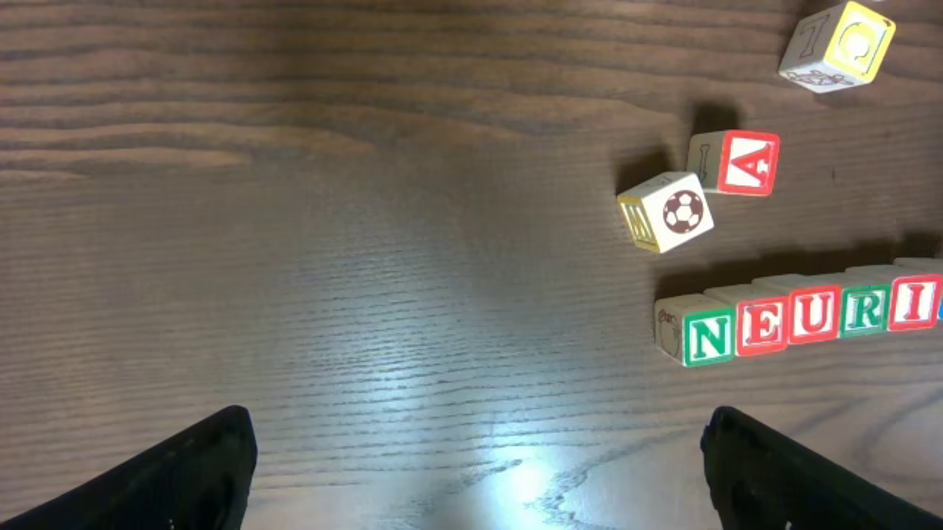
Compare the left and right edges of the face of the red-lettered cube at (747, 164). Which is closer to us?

left

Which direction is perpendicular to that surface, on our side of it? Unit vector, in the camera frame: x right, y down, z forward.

x=0.09, y=0.18, z=-0.98

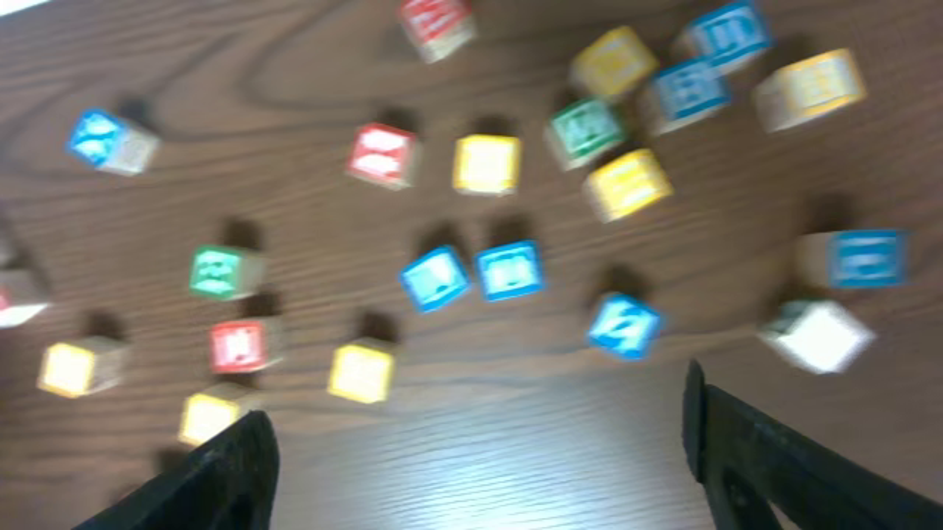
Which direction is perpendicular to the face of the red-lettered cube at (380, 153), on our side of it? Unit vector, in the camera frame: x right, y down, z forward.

x=-0.12, y=0.02, z=-0.99

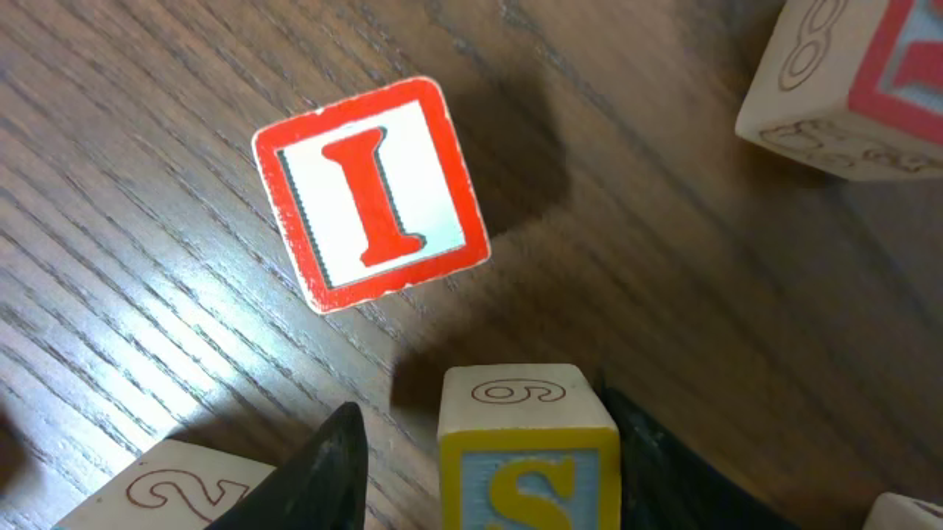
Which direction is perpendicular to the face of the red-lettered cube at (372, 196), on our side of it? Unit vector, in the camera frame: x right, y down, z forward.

x=0.02, y=0.13, z=-0.99

